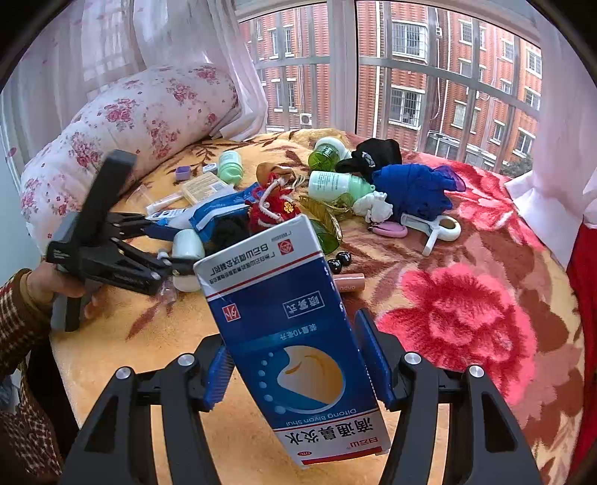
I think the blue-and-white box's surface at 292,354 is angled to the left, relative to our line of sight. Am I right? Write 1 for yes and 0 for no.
1
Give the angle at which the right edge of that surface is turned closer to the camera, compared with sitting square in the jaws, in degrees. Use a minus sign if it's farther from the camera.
6
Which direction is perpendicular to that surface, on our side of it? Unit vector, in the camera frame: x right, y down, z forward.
[-0.10, -0.08, -0.99]
